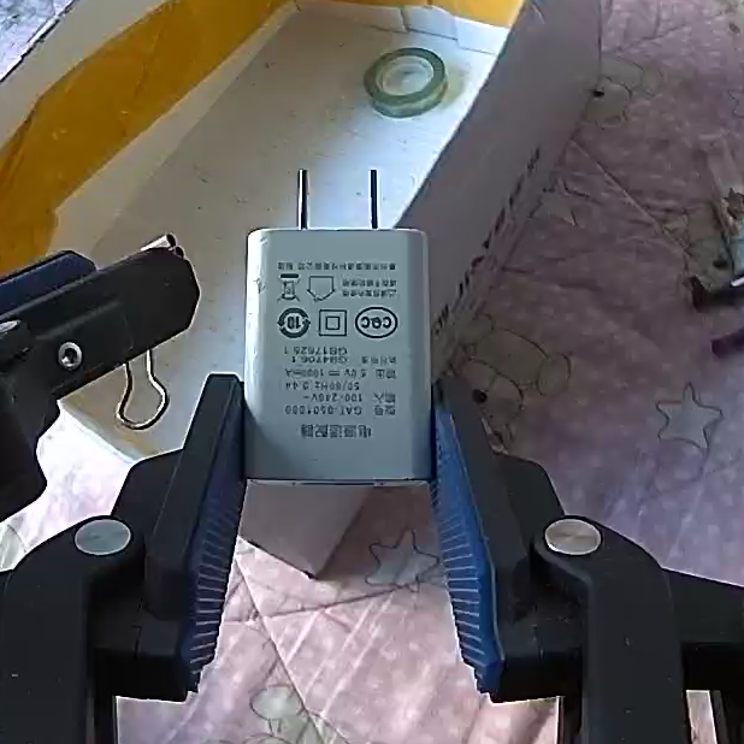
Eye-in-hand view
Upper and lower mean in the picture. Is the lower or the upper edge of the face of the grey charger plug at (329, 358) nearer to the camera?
lower
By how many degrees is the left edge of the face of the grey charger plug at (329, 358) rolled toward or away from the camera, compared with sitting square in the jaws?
away by 1°
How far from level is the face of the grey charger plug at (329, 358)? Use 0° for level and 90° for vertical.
21°
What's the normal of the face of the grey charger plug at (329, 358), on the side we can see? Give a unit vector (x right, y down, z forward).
[0.03, -0.15, -0.99]
